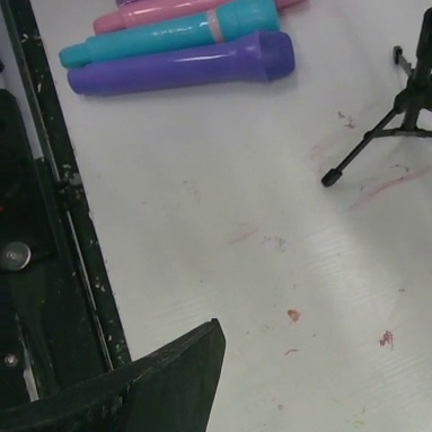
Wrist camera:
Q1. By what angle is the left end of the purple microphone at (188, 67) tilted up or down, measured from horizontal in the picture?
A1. down by 8 deg

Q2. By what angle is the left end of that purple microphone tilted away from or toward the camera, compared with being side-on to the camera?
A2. away by 20 deg

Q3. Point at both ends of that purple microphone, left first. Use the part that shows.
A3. (69, 84) and (293, 52)

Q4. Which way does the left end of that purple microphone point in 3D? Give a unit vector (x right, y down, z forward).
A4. [-0.93, 0.14, 0.33]

